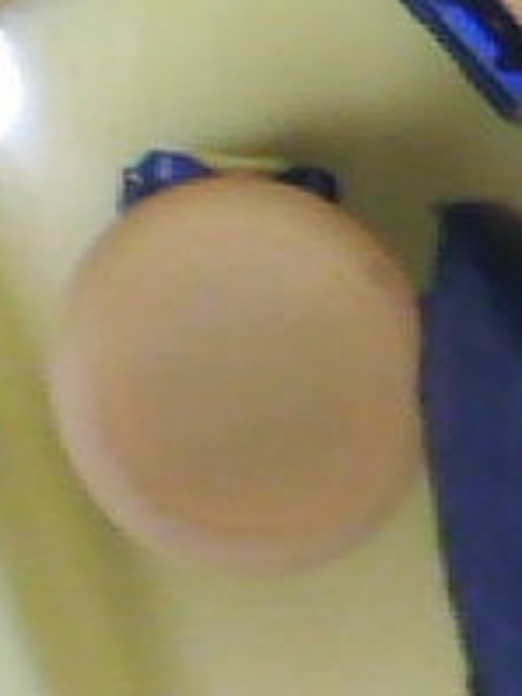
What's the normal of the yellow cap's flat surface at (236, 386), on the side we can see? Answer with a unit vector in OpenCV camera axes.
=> x=0.07, y=0.08, z=-0.99
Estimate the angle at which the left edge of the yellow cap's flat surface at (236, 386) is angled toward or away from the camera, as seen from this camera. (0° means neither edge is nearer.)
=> 3 degrees toward the camera
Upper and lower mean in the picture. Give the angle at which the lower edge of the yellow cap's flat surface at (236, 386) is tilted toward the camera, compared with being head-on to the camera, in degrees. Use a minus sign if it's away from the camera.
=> -6
